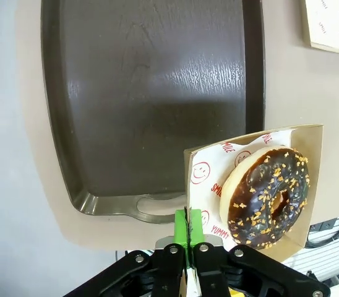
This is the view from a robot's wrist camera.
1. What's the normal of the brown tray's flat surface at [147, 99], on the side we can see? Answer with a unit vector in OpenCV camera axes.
(-0.01, 0.34, -0.94)
